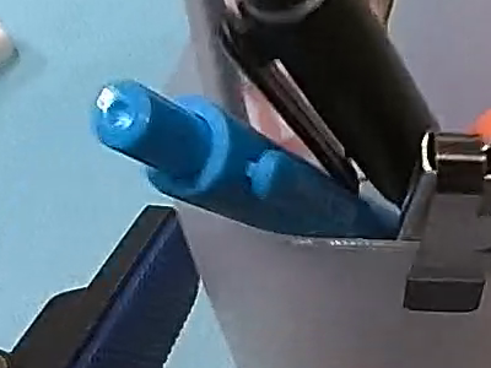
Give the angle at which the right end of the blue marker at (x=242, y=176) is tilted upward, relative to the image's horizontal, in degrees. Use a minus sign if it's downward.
-24
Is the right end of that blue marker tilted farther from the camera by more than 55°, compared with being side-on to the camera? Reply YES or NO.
NO
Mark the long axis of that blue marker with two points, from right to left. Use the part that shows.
(x=396, y=239) and (x=92, y=107)
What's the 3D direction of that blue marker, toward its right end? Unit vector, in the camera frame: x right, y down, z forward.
(0.69, 0.29, 0.66)
